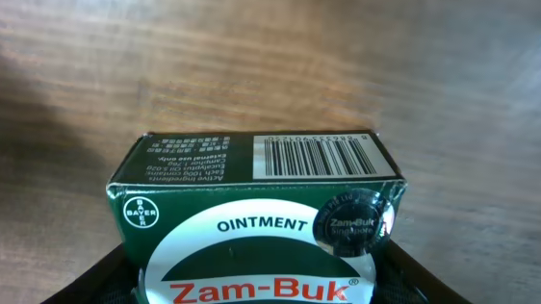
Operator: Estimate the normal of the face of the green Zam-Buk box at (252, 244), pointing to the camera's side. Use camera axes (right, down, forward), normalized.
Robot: [0.03, 0.45, -0.89]
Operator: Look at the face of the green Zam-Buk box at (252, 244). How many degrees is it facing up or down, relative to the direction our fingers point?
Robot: Up by 3 degrees
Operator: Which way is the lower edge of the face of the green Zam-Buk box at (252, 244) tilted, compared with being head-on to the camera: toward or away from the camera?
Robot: Away
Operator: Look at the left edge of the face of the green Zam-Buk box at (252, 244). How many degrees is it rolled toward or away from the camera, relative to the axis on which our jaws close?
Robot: 0 degrees
